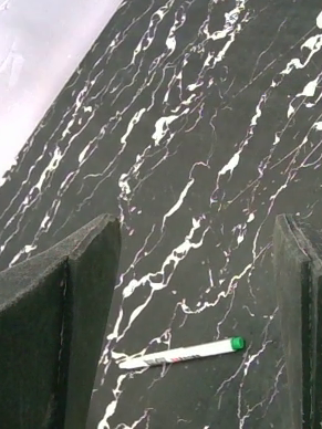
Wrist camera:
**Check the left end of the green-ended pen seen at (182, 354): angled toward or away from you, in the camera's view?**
Away from me

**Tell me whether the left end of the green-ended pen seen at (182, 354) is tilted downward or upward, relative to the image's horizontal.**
Downward

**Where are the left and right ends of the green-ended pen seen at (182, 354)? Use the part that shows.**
(118, 365) and (244, 343)

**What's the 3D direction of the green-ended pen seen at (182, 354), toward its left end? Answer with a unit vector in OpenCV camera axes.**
[-0.80, 0.26, 0.54]

